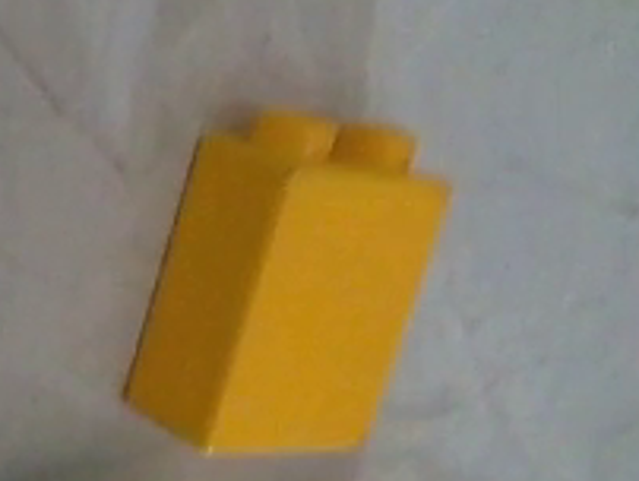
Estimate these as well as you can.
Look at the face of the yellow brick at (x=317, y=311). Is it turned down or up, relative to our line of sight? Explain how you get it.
Normal (right, down, forward): x=0.73, y=0.31, z=-0.61
Result: down
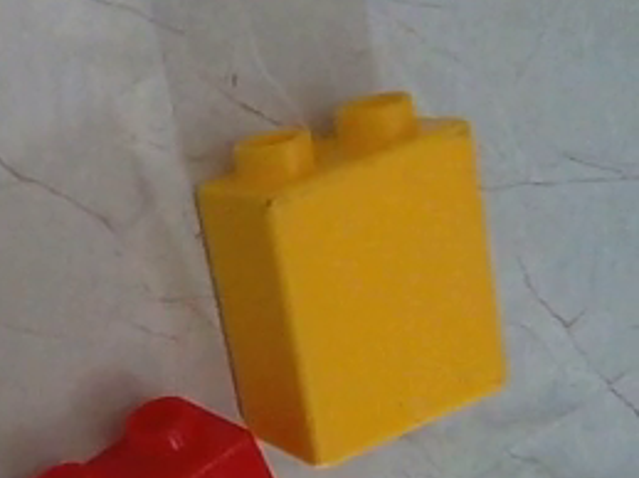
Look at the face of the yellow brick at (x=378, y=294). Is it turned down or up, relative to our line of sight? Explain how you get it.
Normal (right, down, forward): x=0.65, y=0.13, z=-0.75
Result: down
